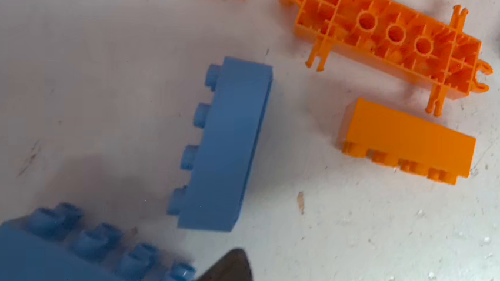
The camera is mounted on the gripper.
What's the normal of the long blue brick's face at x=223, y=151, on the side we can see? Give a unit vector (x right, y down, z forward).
[-0.05, -0.02, -1.00]
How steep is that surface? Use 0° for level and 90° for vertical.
0 degrees
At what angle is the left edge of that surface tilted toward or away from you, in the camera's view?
Away from me by 6 degrees
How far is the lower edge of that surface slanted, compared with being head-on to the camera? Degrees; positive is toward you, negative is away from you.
0
